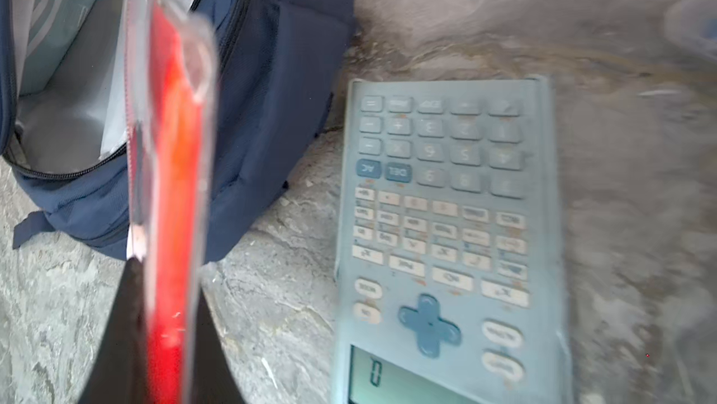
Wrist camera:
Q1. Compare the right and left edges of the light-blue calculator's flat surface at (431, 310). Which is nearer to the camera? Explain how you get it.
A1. Normal (right, down, forward): [-0.32, -0.08, -0.94]
Result: right

